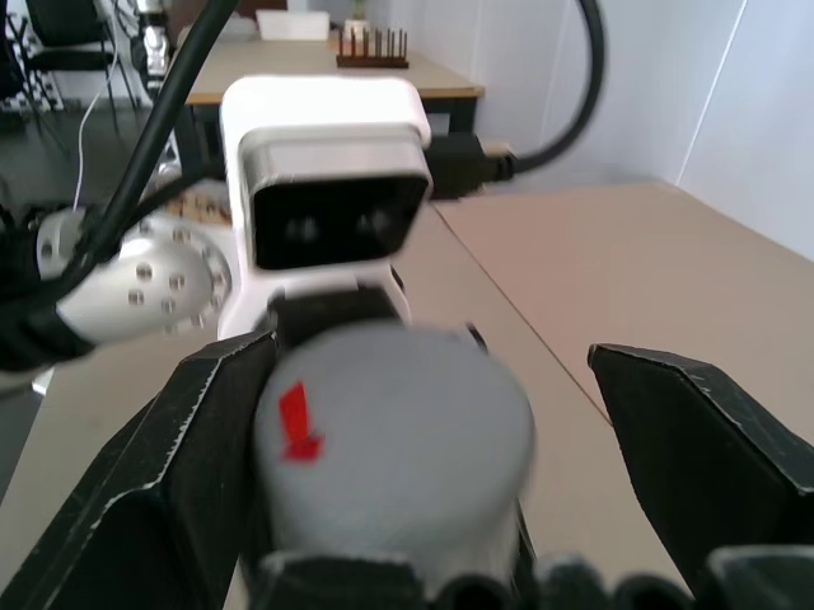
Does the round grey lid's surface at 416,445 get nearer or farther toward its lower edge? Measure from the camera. Nearer
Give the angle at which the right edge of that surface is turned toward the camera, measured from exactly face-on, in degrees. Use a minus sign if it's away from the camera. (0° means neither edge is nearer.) -2
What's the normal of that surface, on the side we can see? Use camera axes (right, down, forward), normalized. x=0.01, y=-0.79, z=-0.61
